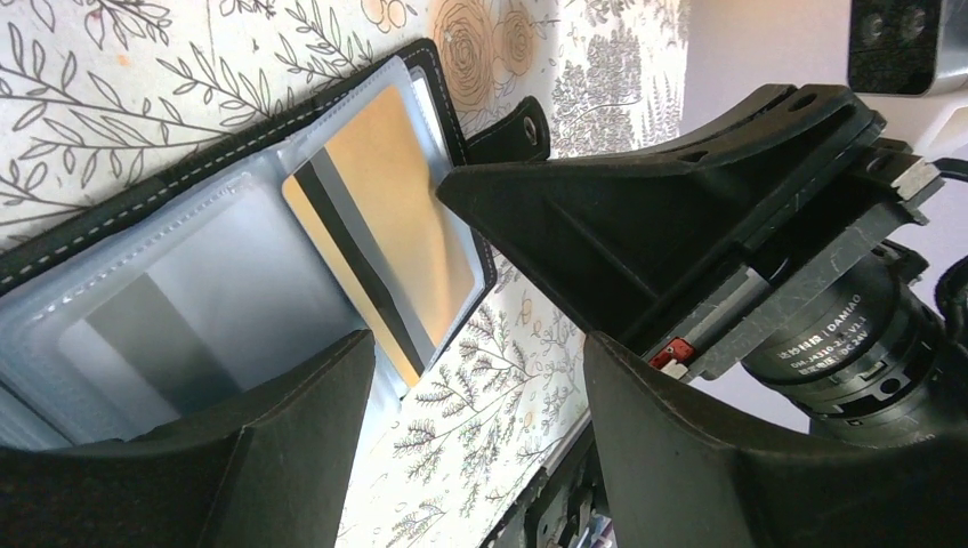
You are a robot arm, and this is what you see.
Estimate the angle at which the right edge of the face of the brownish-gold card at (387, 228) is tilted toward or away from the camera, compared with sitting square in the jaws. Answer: Away by 61 deg.
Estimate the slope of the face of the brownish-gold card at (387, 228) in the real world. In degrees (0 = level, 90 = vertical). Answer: 4 deg.
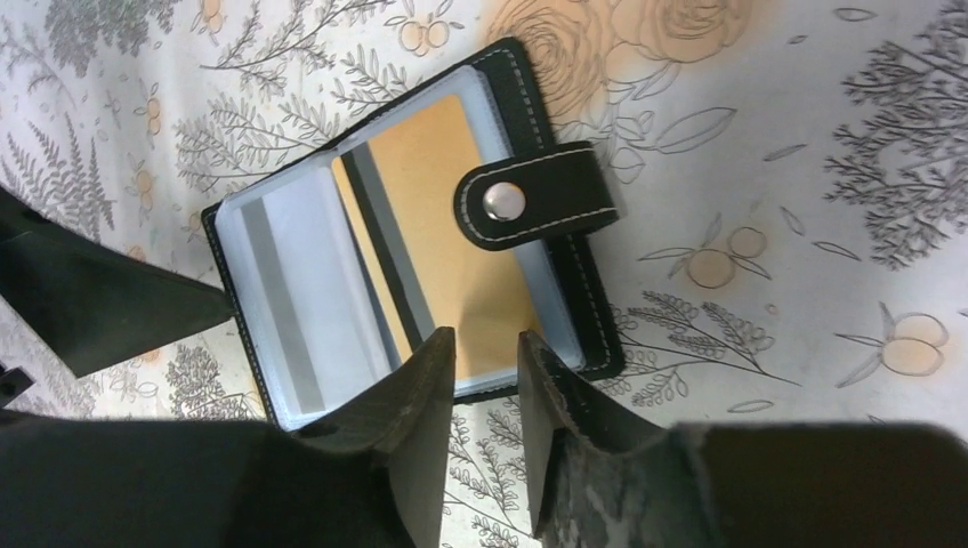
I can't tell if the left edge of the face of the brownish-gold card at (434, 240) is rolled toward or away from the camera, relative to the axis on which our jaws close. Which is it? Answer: Away.
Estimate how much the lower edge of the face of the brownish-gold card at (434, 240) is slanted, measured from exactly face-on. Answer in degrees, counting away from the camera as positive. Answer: 6
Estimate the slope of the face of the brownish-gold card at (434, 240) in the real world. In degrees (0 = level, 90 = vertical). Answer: 3 deg.
